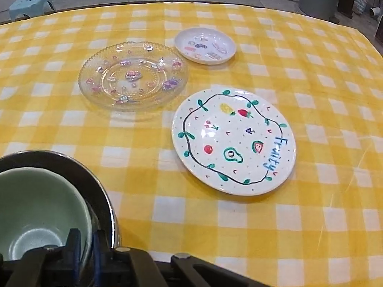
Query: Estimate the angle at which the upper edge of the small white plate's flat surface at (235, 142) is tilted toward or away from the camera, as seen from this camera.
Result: 38° away from the camera
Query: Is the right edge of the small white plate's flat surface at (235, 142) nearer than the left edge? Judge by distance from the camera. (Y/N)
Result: N
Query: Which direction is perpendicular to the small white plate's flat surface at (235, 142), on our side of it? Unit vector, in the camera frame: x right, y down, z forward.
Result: (0.07, -0.59, -0.80)
